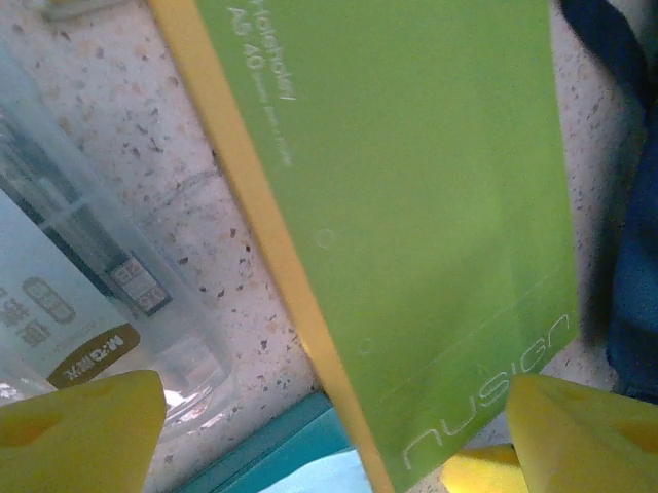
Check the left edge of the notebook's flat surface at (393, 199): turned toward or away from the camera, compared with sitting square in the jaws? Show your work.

Normal (right, down, forward): [0.47, 0.20, -0.86]
Line between the fingertips: [1.00, 0.00, -0.02]
Result: toward the camera

